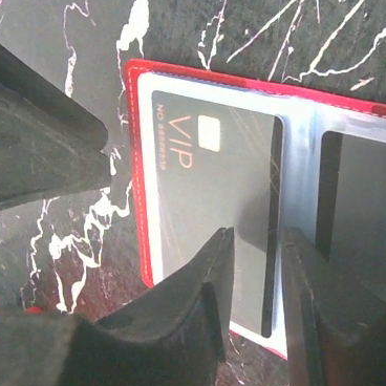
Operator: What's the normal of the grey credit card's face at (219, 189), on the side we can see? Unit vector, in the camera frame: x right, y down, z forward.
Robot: [-0.68, 0.34, -0.66]
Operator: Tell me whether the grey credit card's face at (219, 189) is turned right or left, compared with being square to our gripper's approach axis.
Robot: Left.
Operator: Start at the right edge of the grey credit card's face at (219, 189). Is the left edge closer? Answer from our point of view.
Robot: No.
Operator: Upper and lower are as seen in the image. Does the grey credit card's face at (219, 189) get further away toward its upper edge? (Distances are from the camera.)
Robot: No.
